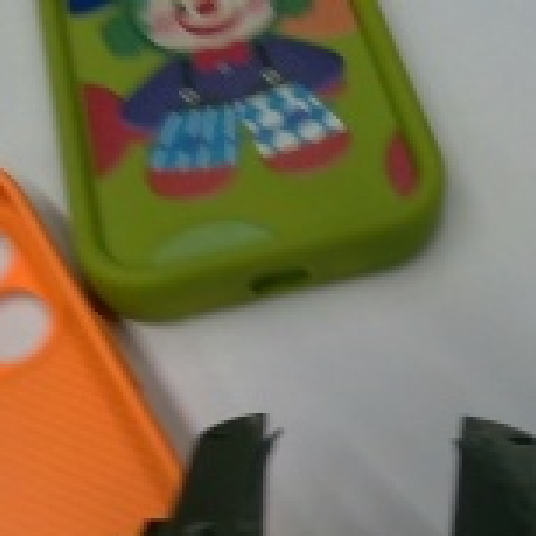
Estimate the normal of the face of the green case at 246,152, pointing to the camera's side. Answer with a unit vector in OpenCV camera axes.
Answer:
(-0.11, -0.55, -0.83)
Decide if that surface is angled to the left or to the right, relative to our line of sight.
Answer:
left
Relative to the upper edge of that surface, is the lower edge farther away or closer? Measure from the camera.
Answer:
closer
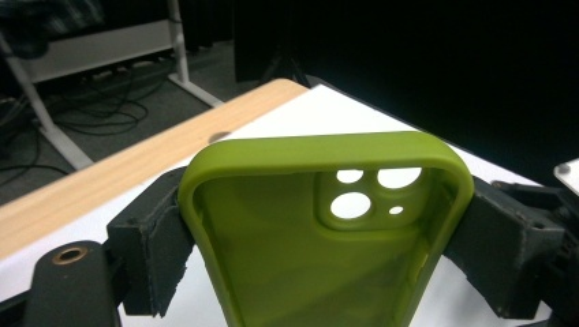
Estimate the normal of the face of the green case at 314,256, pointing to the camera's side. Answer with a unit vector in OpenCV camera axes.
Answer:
(0.05, 0.49, -0.87)
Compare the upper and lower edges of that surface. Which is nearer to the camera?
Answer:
the upper edge
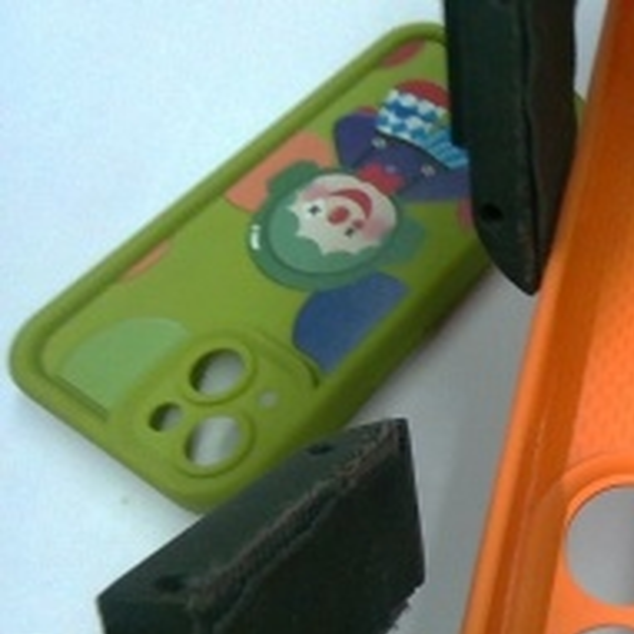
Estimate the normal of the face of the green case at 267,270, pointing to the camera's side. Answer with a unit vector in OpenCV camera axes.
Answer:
(-0.37, -0.52, -0.77)
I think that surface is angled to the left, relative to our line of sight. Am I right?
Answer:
yes
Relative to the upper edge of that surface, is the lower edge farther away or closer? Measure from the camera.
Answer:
closer
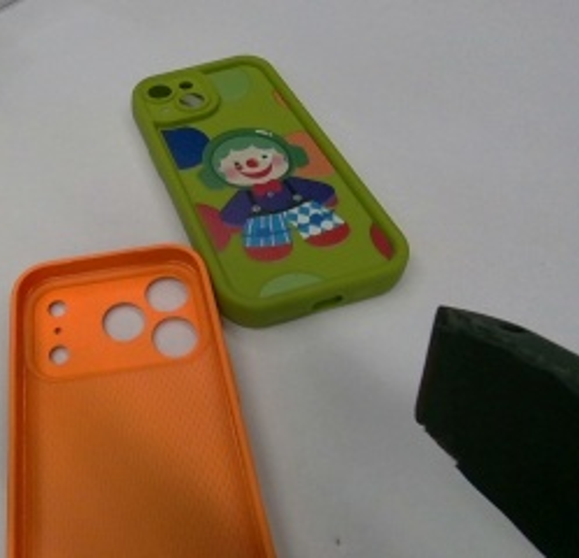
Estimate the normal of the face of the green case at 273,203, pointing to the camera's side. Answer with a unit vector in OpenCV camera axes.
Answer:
(0.15, -0.56, -0.81)
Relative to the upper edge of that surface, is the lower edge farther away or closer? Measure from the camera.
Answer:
closer
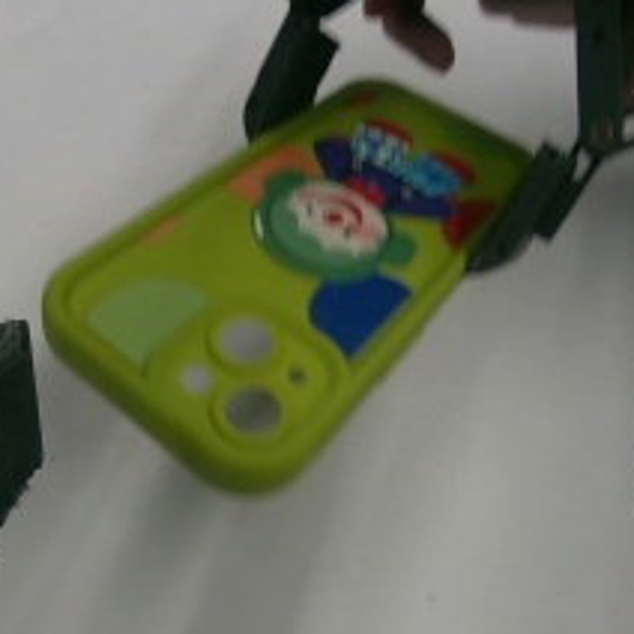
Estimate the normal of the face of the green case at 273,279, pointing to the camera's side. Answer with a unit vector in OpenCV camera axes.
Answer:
(0.13, -0.60, -0.79)
